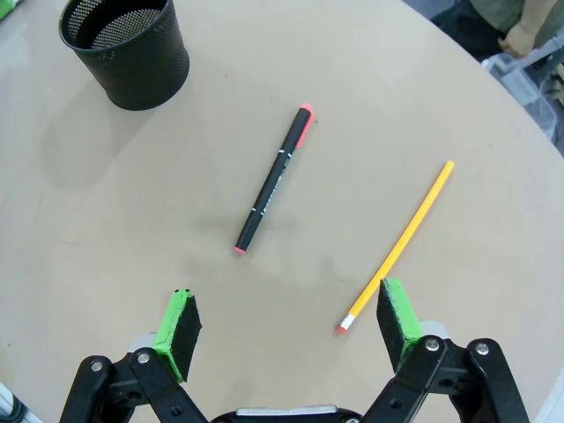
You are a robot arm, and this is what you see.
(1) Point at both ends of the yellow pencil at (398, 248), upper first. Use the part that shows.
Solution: (451, 161) and (338, 332)
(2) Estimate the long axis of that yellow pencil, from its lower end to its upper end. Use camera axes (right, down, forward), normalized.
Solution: x=0.62, y=-0.77, z=0.17
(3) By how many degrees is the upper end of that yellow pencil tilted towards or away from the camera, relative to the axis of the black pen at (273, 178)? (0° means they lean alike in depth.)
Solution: Away by 6 degrees.
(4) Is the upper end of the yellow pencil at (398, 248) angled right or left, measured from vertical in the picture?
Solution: Right.
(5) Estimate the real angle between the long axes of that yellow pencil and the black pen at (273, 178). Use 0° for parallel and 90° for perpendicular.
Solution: 13 degrees.
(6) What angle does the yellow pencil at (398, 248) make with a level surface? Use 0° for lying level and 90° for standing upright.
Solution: 0 degrees.
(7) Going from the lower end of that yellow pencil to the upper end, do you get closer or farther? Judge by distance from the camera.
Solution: Farther.
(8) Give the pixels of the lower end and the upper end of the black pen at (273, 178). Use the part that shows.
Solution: (238, 252) and (310, 105)
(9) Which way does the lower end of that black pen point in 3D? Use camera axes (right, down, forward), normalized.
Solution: x=-0.42, y=0.89, z=-0.16
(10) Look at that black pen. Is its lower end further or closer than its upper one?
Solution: Closer.
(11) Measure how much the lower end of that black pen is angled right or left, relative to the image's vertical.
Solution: Left by 26 degrees.
